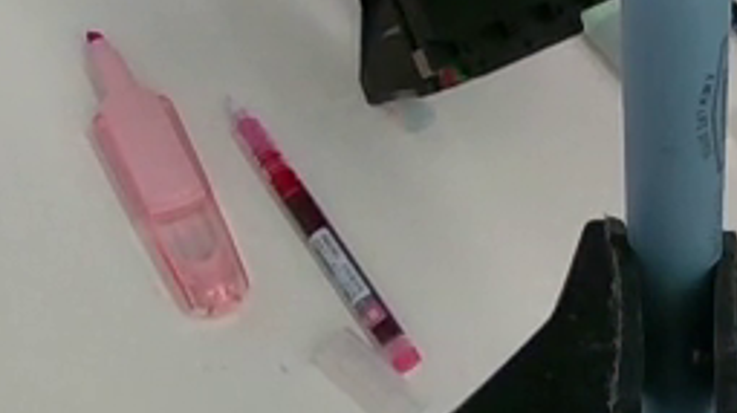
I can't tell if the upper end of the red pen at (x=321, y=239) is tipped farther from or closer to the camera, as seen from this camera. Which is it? farther from the camera
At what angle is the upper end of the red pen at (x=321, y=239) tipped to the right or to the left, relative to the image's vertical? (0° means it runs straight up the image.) 34 degrees to the left
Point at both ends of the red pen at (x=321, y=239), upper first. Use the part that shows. (x=231, y=104) and (x=410, y=370)
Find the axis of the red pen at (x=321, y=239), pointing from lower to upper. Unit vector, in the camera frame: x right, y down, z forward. (-0.53, -0.78, 0.33)
